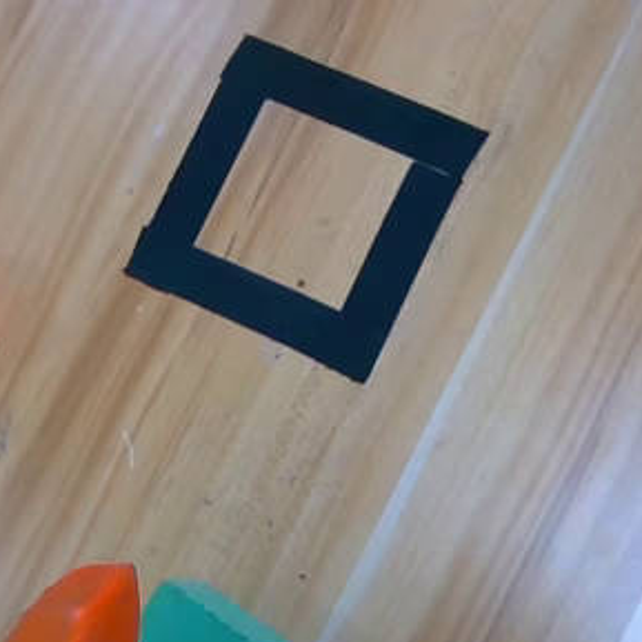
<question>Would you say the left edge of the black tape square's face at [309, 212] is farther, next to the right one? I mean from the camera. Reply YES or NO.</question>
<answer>YES</answer>
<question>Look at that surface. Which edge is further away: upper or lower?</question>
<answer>Upper.</answer>
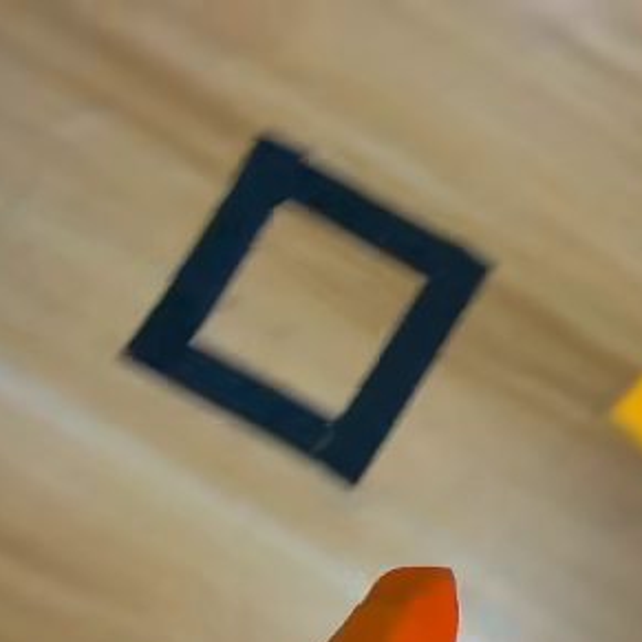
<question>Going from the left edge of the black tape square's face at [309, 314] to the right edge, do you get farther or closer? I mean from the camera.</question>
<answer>Closer.</answer>
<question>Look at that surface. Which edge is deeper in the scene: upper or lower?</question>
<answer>Upper.</answer>
